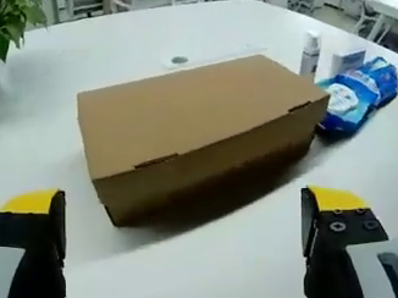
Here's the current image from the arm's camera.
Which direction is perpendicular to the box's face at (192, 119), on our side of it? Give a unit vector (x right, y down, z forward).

x=0.00, y=-0.71, z=-0.71

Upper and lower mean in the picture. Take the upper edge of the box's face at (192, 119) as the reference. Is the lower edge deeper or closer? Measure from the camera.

closer

